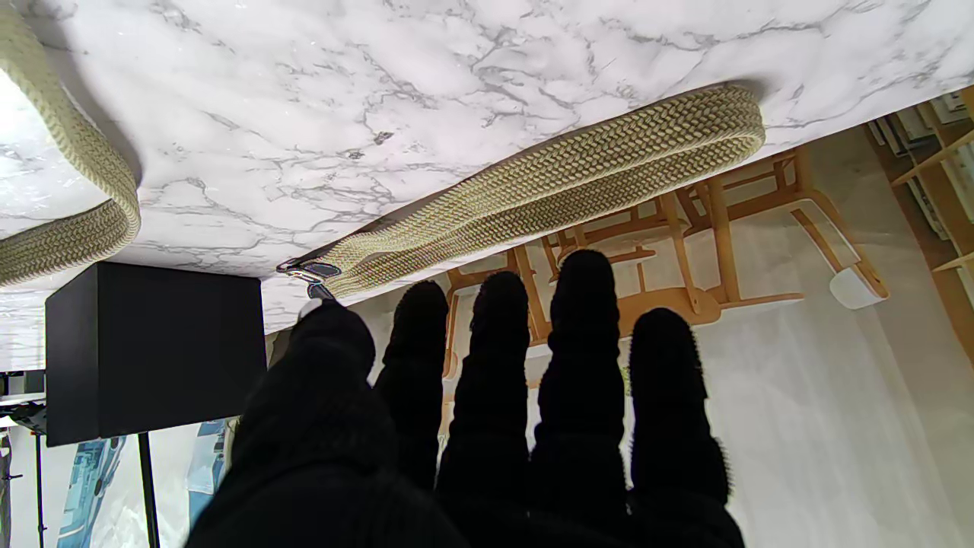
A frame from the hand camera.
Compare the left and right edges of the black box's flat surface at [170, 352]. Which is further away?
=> right
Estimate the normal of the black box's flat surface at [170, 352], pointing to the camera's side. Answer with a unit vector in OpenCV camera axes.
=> [0.87, -0.23, -0.43]
